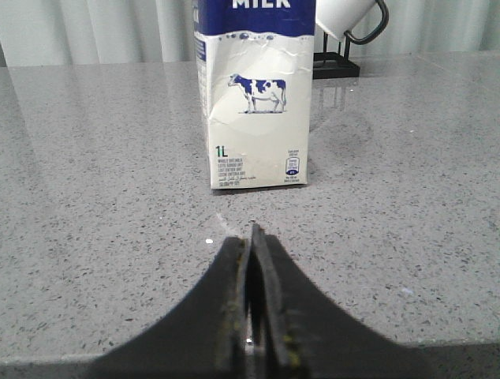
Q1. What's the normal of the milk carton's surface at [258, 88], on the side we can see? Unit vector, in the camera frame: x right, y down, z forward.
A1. [0.10, 0.45, -0.89]

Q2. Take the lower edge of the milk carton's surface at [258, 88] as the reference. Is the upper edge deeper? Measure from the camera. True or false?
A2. false

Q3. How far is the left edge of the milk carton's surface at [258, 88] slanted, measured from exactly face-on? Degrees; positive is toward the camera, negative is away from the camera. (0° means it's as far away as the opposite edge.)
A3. 7

